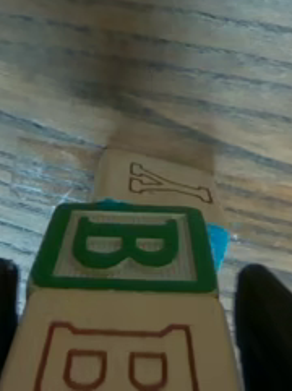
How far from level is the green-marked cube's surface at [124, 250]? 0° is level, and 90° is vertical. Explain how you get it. Normal (right, down, forward): [0.04, -0.86, -0.51]
Up: [0.01, 0.43, -0.90]
Result: 85 deg
